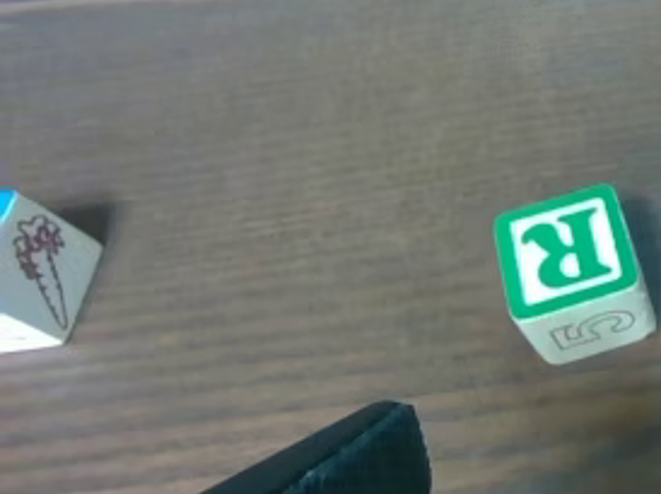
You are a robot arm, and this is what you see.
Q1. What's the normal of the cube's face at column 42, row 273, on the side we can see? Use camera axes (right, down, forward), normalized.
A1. x=0.89, y=-0.11, z=-0.45

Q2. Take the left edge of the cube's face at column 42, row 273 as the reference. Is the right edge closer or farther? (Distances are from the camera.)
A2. Farther

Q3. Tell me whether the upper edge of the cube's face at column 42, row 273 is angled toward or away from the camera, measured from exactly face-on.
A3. Away from the camera

